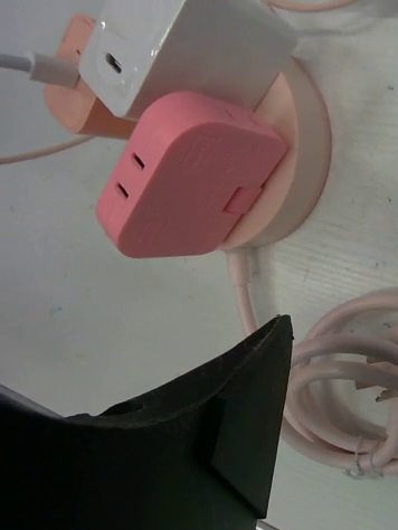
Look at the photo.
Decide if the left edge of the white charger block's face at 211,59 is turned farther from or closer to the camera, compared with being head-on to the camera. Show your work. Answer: Normal (right, down, forward): [0.55, 0.71, -0.44]
Result: Closer to the camera
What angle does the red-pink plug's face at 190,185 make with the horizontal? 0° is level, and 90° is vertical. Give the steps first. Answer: Normal (right, down, forward): [0.50, 0.72, -0.49]
Up: [-0.69, 0.13, -0.71]
Result: 84 deg
